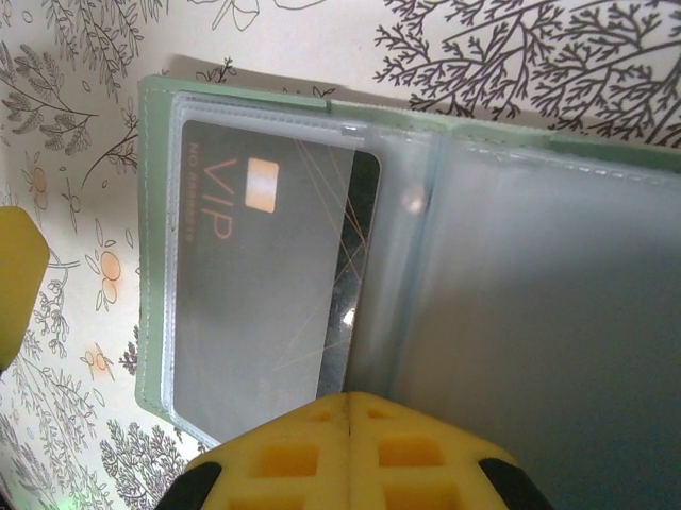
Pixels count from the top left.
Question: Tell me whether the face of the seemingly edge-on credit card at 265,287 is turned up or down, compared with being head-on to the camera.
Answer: Down

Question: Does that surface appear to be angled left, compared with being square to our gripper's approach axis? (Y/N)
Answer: Y

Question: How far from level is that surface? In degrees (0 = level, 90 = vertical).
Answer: 2°

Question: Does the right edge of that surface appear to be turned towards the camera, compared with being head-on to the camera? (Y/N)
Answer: Y

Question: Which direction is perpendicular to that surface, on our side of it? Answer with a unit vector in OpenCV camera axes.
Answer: [-0.51, 0.14, -0.85]

